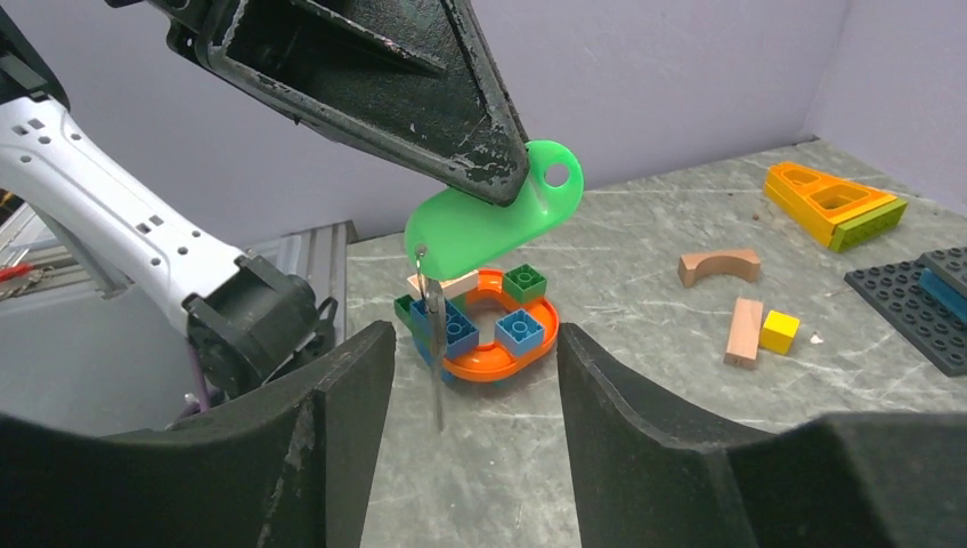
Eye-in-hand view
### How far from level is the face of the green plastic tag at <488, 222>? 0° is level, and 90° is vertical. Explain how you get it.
Normal (right, down, forward): x=-0.21, y=0.00, z=-0.98
Up: x=-0.12, y=-0.76, z=-0.64
Result: 49°

